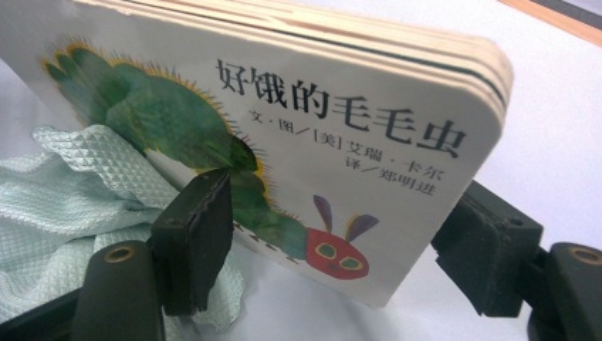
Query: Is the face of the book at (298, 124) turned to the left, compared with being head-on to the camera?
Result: yes
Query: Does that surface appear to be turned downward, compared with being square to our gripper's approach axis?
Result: yes
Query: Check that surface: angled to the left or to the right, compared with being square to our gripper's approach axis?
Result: left
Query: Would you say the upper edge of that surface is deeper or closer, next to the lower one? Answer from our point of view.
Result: closer
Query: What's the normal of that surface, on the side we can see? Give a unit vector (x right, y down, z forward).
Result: (-0.45, 0.70, -0.55)
